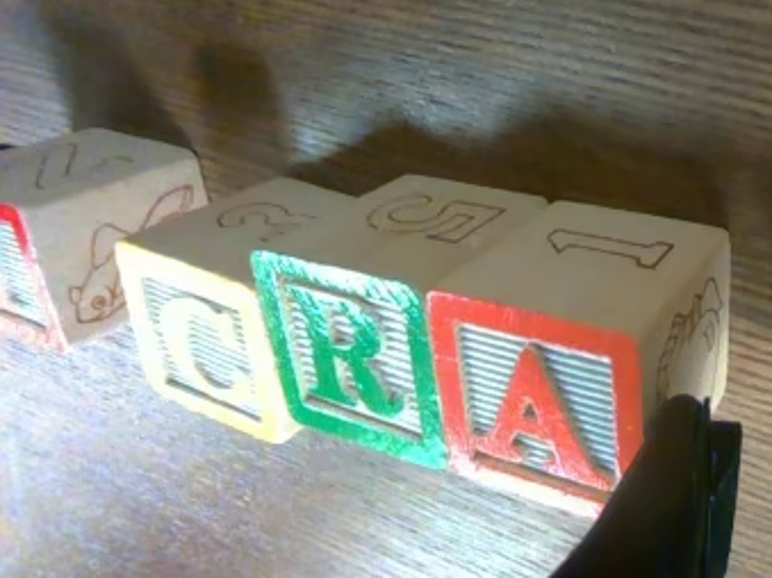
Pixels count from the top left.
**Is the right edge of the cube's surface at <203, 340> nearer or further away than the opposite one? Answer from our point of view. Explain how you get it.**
Normal (right, down, forward): (-0.67, 0.44, -0.60)
Result: Nearer.

